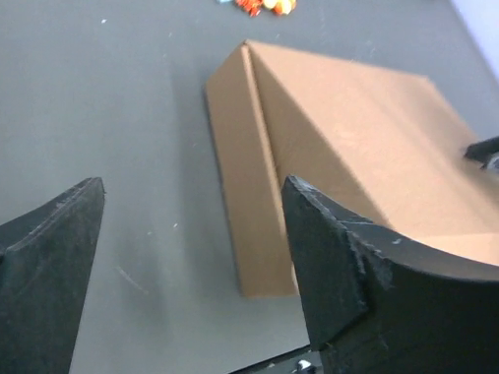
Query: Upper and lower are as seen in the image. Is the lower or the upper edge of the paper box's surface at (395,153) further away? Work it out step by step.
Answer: Normal (right, down, forward): (0.50, -0.60, -0.62)
Result: The upper edge
